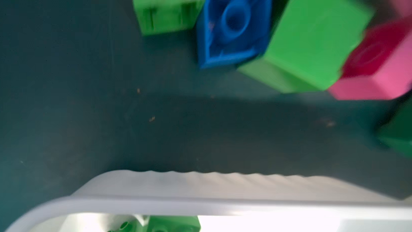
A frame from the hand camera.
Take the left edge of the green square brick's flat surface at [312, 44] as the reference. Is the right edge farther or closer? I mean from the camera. farther
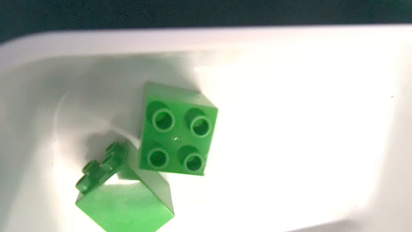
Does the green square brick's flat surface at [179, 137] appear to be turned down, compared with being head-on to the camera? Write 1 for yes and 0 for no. 1
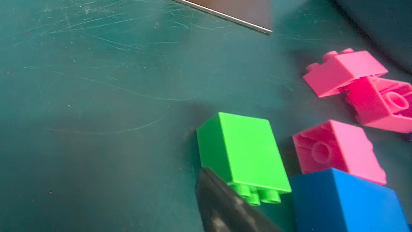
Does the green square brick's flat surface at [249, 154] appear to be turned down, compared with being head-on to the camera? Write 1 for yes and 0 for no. 0
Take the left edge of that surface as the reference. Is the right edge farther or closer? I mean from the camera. farther
